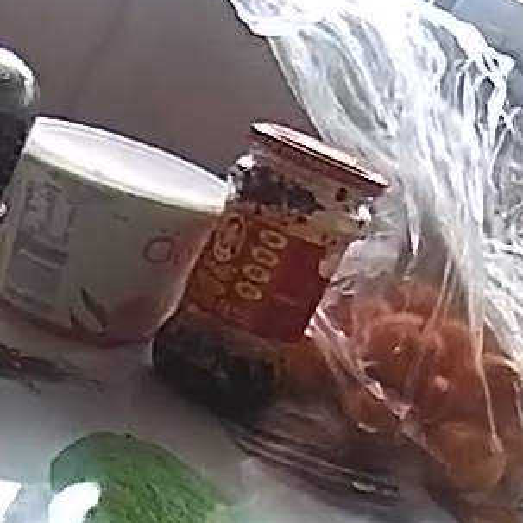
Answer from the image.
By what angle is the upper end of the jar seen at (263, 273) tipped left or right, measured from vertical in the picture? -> 28° right
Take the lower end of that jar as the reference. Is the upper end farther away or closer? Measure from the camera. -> closer
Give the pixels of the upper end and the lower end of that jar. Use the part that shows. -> (331, 146) and (197, 402)
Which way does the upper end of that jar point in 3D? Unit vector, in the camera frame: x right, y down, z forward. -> (0.43, -0.88, -0.21)
